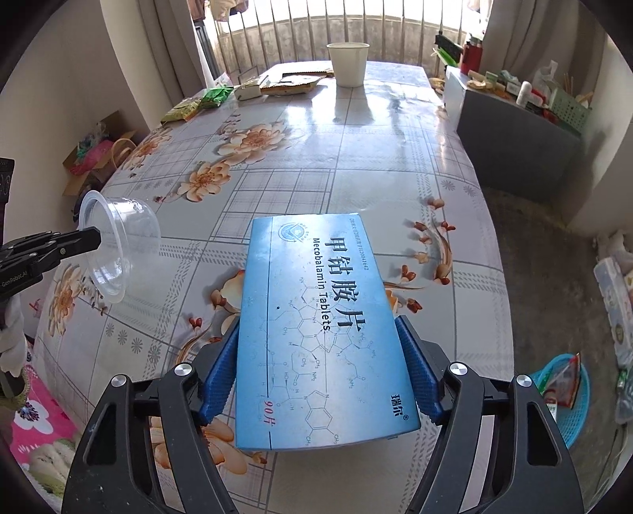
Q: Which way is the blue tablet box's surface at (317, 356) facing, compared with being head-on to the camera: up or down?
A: Up
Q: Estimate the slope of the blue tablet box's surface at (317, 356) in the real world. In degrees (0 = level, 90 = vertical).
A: 17°
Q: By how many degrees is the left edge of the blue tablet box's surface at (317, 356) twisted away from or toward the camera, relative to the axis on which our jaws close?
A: 3° toward
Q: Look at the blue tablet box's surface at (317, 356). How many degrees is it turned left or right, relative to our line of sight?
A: 2° right
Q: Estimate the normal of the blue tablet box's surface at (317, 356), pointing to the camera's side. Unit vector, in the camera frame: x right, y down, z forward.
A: (0.03, -0.72, -0.69)
